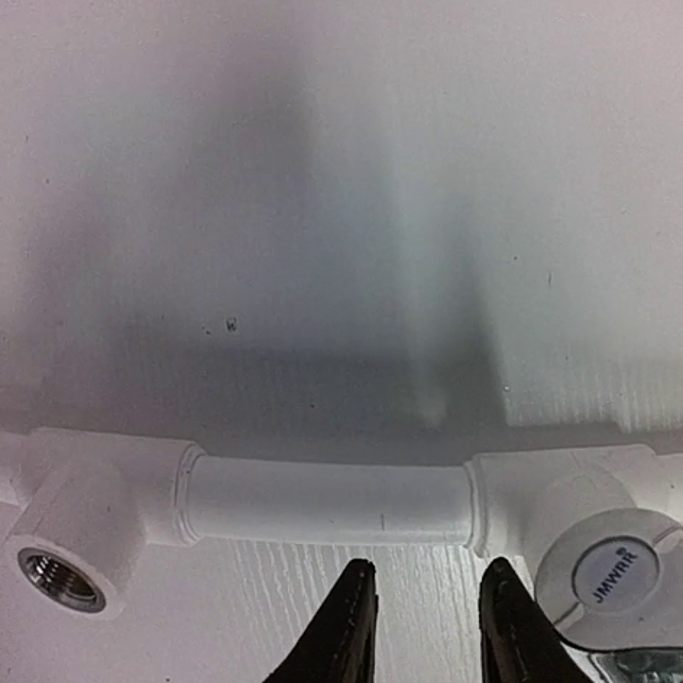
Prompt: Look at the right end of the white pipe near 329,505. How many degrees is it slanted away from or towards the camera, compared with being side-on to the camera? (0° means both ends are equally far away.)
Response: 6 degrees towards

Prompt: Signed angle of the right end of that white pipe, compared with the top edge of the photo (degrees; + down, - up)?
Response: 3

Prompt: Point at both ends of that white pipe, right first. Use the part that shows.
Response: 472,507 and 187,493

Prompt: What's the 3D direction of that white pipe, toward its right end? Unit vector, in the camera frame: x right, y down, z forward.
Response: (1.00, 0.04, -0.09)

